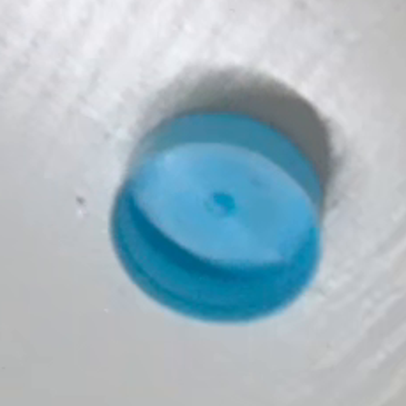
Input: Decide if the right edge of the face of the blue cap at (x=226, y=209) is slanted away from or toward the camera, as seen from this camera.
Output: Toward
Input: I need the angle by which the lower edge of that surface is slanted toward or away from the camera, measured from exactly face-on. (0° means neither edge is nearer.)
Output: Away by 39°
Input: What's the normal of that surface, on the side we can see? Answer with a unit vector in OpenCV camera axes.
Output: (-0.16, 0.62, -0.77)
